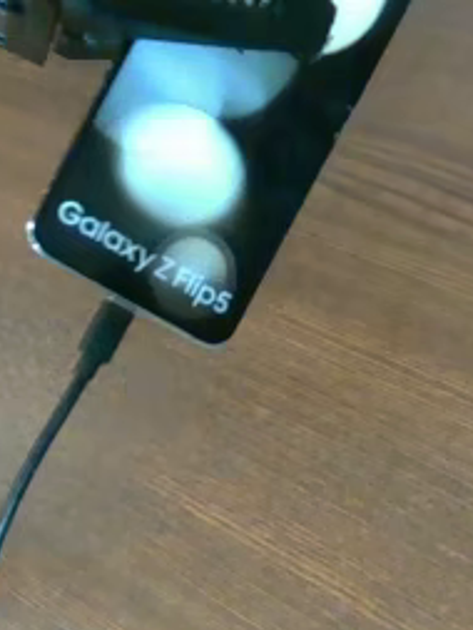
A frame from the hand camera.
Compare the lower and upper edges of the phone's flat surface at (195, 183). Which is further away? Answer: Upper
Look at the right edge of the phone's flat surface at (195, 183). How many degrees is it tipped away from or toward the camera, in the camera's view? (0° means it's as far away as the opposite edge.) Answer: 0°
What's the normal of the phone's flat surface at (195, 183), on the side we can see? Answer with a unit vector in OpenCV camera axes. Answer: (0.05, -0.17, -0.98)
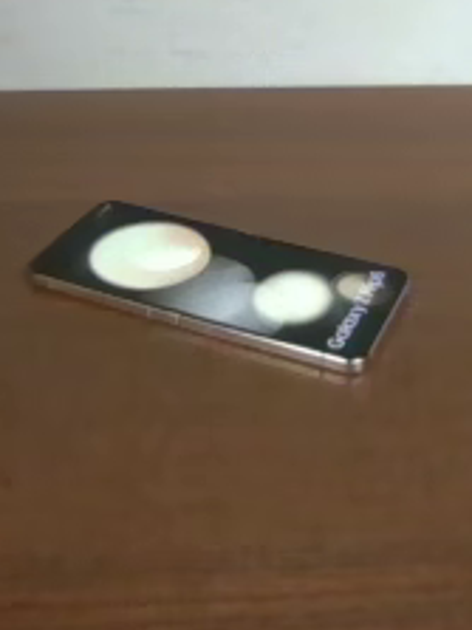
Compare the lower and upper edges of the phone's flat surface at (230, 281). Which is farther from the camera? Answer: Upper
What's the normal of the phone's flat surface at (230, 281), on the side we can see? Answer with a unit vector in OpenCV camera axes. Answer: (-0.06, -0.78, -0.63)
